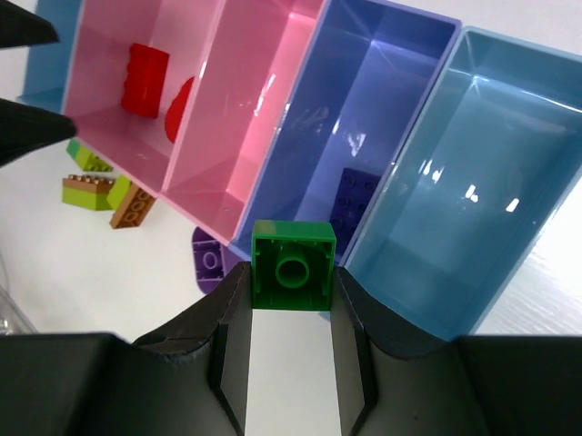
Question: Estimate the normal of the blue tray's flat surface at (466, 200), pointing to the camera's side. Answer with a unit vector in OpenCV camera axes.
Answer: (-0.50, 0.07, -0.86)

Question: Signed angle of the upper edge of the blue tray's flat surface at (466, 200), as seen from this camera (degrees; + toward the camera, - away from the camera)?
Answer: 2

